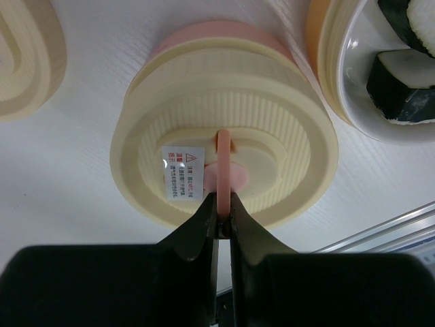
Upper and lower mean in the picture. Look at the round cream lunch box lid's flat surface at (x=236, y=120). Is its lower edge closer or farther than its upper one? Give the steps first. Normal (right, down, forward): [-0.01, 0.70, -0.72]
Result: farther
